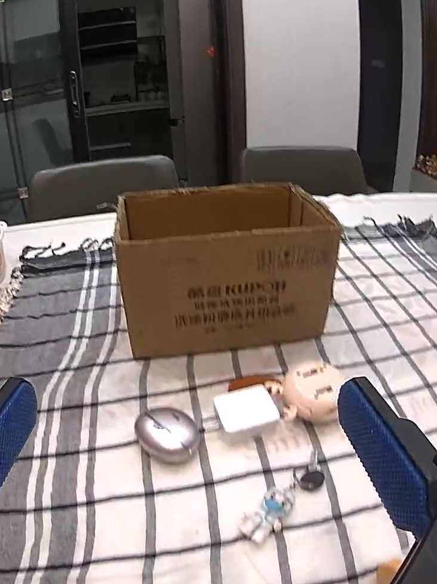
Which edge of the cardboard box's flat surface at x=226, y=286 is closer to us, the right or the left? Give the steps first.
Normal (right, down, forward): [0.16, 0.57, -0.81]
Result: Left.

